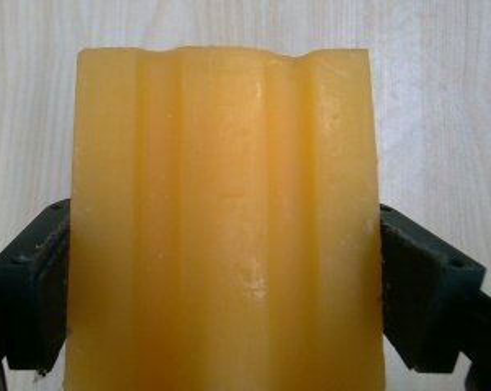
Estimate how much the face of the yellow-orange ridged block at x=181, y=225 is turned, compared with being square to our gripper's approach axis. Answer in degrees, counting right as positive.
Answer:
-5
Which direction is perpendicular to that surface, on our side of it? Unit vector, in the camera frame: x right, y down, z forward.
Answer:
x=0.08, y=-0.06, z=-0.99
